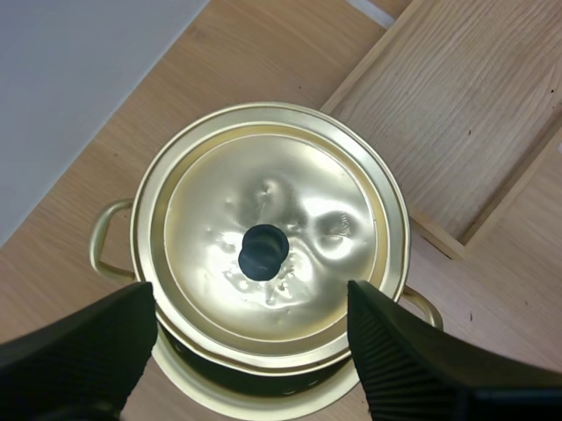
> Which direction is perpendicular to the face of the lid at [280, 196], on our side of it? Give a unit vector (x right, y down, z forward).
(-0.08, 0.08, -0.99)
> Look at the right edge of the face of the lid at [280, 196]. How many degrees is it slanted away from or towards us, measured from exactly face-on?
Towards by 5°
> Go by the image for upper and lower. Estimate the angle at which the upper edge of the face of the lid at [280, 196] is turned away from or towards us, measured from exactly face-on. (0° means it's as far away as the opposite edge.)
Towards by 2°
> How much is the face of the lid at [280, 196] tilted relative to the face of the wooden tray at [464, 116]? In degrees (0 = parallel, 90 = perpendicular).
9°
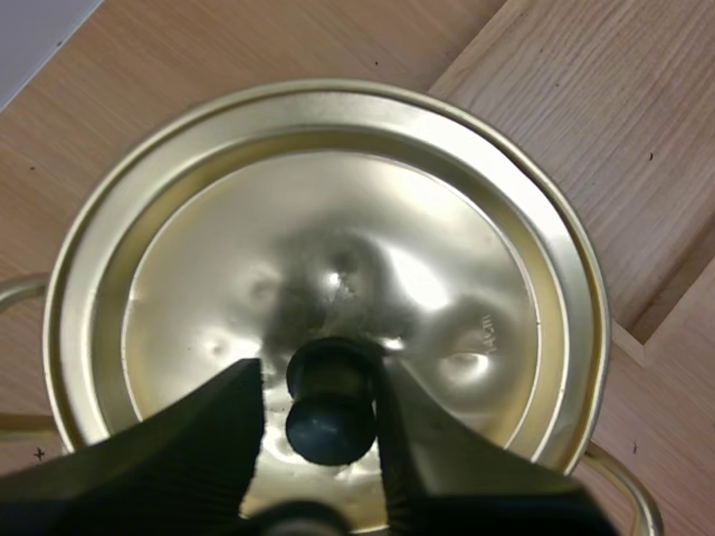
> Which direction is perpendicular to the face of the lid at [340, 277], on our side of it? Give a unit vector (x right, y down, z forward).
(0.03, 0.16, -0.99)
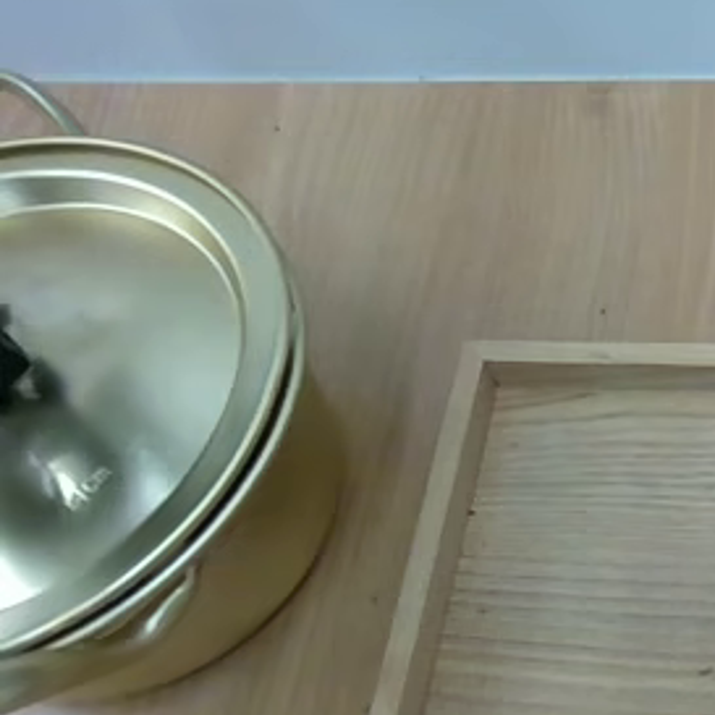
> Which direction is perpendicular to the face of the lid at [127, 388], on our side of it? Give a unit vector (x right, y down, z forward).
(-0.37, -0.58, -0.73)
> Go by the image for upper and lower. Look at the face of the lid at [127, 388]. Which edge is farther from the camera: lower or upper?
Upper
